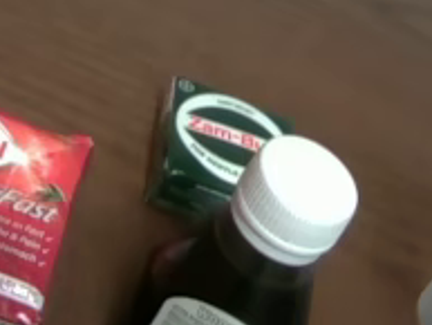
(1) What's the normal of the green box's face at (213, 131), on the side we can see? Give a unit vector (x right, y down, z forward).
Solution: x=0.39, y=-0.63, z=-0.68
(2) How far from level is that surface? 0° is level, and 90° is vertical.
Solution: 2°
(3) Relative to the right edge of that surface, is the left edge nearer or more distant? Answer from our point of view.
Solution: nearer
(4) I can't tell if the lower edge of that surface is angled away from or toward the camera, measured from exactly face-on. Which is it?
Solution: toward the camera
